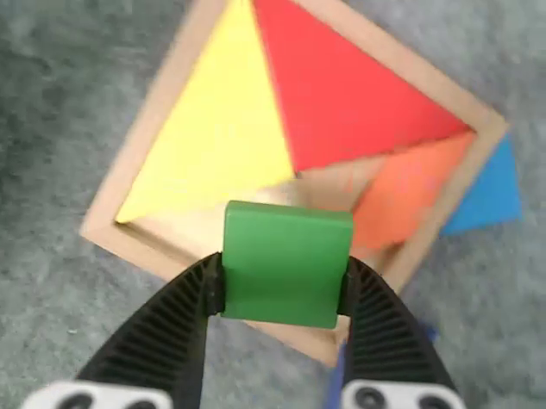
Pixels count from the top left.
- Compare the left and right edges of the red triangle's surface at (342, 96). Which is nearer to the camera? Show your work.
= Normal (right, down, forward): x=0.08, y=0.19, z=-0.98
Result: the left edge
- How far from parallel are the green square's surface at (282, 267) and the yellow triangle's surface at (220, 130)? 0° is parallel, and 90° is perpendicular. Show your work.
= Normal (right, down, forward): x=-0.01, y=0.27, z=-0.96
Other normal: x=0.06, y=0.20, z=-0.98
Result: 6°
